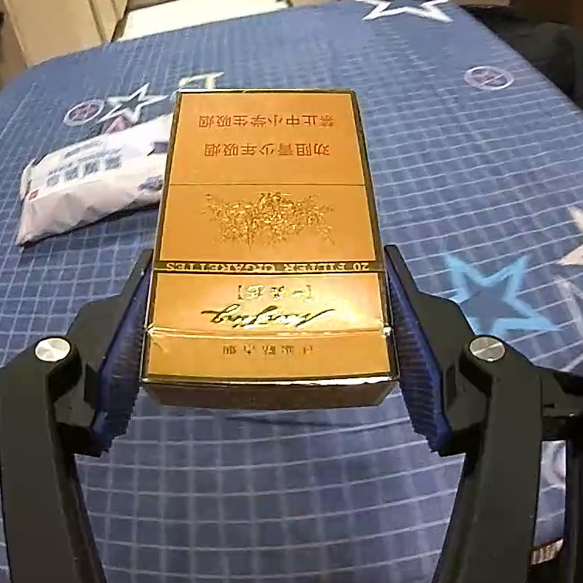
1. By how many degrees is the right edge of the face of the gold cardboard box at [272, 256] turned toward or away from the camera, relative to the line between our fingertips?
0°
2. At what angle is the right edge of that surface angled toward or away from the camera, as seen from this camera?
1° away
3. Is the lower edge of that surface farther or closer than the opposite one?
closer
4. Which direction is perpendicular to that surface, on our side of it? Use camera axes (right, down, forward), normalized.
[0.06, -0.36, -0.93]
